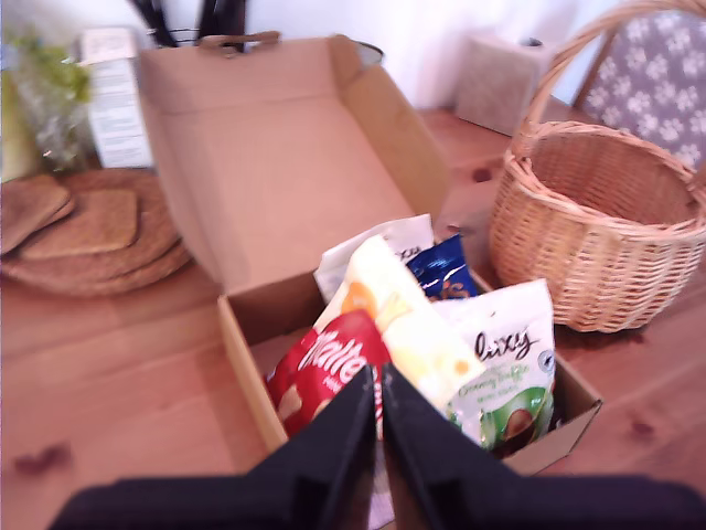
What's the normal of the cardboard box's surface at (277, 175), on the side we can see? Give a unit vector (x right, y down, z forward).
x=0.21, y=-0.56, z=-0.80
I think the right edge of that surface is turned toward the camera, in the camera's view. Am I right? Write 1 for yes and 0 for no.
0
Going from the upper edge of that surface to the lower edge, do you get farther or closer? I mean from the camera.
closer
